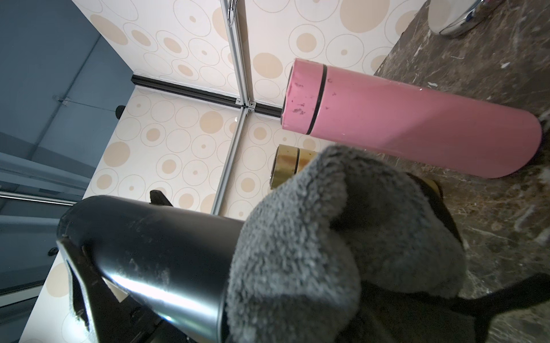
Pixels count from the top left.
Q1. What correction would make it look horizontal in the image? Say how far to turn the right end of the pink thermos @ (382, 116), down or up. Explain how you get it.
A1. Ends: right (533, 155); left (285, 91)
Result: Turn it 15° up.

